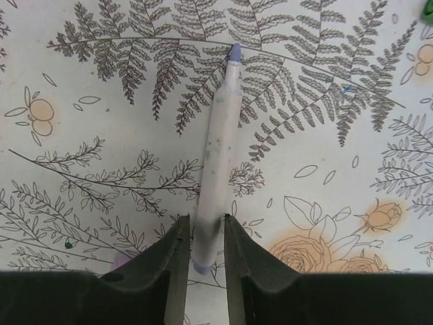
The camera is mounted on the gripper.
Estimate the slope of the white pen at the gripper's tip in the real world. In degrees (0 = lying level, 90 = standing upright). 2 degrees
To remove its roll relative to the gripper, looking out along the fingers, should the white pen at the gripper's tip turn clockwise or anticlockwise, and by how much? turn it anticlockwise by 10 degrees
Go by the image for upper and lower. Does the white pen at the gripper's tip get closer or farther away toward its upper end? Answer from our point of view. closer
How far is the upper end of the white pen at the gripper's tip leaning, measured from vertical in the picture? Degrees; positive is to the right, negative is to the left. 9
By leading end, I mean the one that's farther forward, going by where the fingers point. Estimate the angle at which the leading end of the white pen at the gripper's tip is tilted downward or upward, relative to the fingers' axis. upward by 58 degrees
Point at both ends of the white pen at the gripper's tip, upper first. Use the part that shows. (236, 43) and (200, 273)
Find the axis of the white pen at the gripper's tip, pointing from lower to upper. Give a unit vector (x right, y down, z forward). (0.15, -0.96, -0.24)
